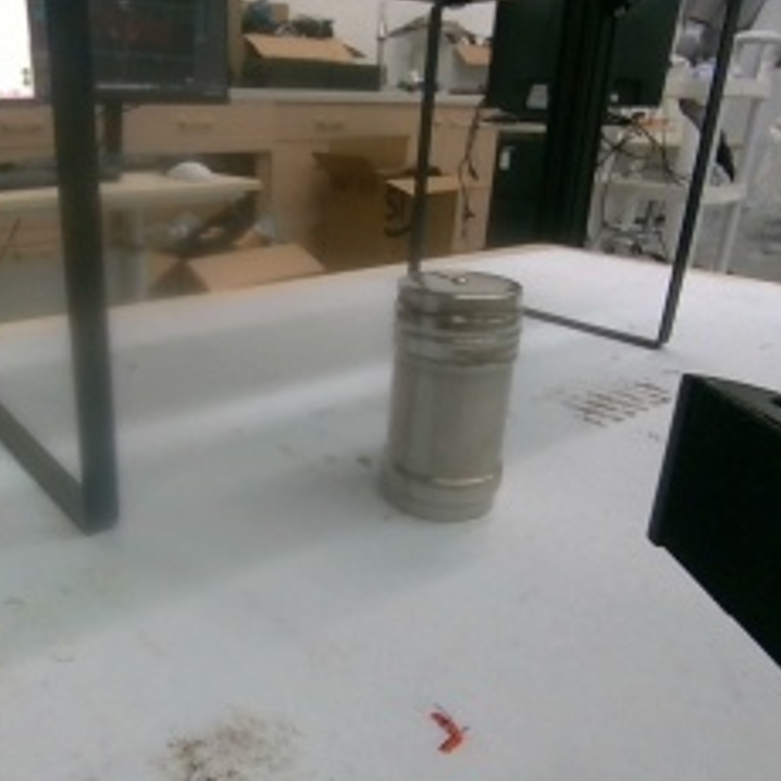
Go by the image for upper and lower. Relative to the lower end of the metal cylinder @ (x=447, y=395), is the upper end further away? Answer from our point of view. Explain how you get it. Ends: upper (x=464, y=272); lower (x=430, y=518)
Axis, lower to upper (right, down, forward): [0.10, -0.92, -0.38]
Result: nope
